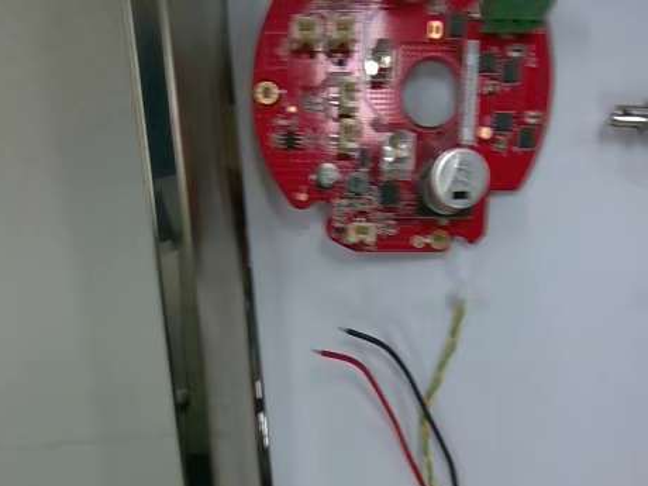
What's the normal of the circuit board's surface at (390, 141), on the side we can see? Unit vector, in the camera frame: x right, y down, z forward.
x=0.07, y=-0.08, z=-0.99

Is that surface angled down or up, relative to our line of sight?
Up.

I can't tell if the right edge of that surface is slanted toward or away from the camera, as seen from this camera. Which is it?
Away.

